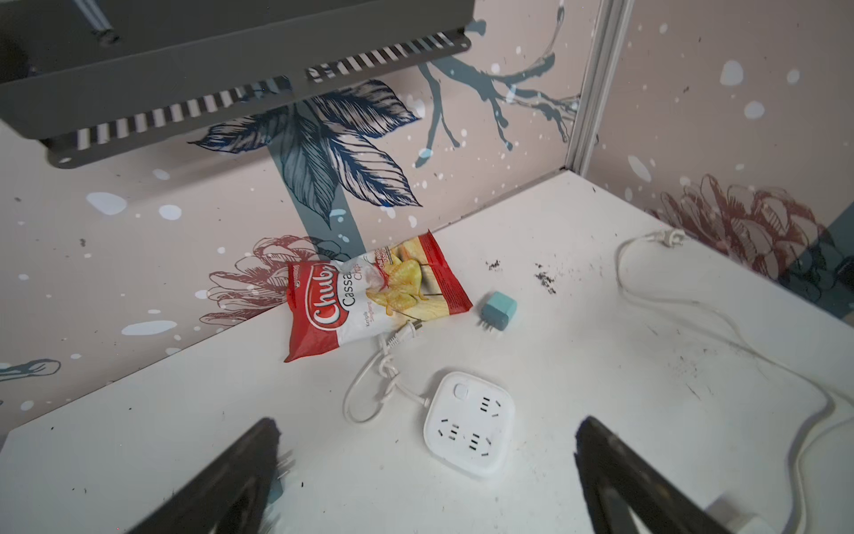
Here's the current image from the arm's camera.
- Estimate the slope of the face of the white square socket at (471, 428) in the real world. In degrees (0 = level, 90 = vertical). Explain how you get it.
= Normal (right, down, forward): [-0.10, -0.69, -0.71]
Up: [-0.10, -0.69, -0.72]
Result: 0°
